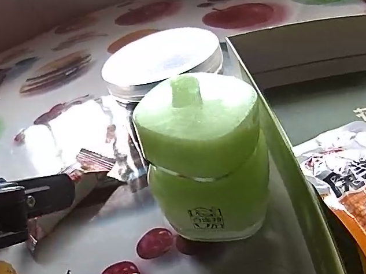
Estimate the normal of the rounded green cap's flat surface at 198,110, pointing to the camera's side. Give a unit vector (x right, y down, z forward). x=-0.17, y=-0.74, z=-0.66
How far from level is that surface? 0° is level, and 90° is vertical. 6°
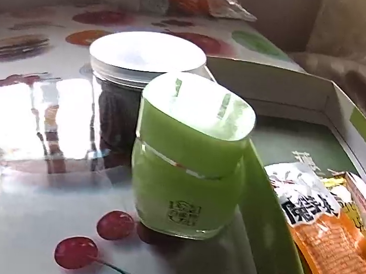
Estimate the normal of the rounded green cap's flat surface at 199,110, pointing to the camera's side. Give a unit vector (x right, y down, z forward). x=0.24, y=-0.75, z=-0.61
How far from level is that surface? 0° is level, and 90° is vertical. 6°
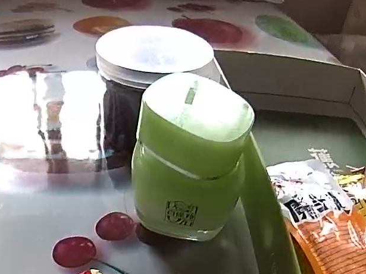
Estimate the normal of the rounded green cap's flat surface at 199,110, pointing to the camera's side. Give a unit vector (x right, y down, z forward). x=0.21, y=-0.74, z=-0.63
